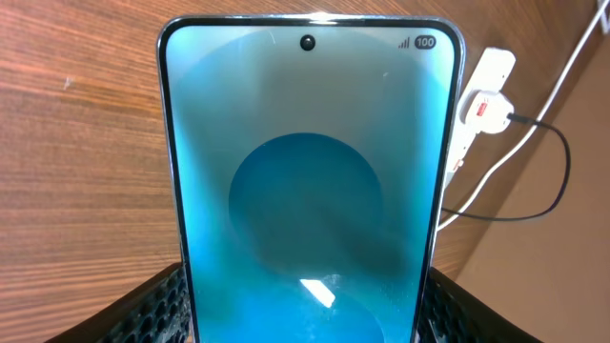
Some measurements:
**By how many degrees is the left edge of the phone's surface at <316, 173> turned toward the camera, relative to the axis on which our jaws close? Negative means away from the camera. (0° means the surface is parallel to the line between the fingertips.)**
-2

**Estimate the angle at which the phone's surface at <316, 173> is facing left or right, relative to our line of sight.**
0 degrees.

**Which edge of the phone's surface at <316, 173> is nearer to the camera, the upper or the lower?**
The upper edge.

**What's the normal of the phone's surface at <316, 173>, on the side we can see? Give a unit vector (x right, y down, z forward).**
[-0.03, 0.30, -0.95]

